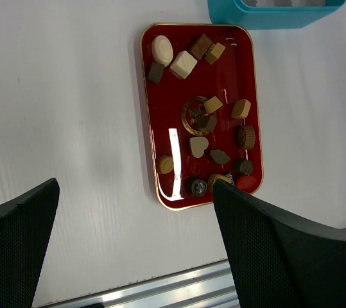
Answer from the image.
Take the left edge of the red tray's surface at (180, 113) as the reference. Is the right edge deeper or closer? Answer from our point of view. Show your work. Normal (right, down, forward): x=0.39, y=0.03, z=-0.92
Result: Deeper
